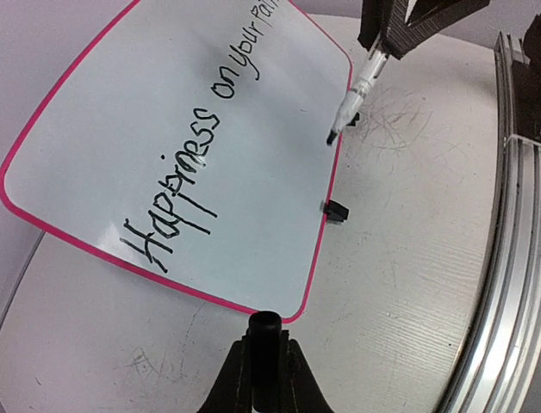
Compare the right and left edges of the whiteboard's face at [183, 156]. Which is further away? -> Right.
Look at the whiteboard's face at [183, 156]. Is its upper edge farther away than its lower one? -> Yes.
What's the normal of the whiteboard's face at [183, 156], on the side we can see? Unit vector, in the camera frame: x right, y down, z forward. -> (0.61, -0.13, -0.78)
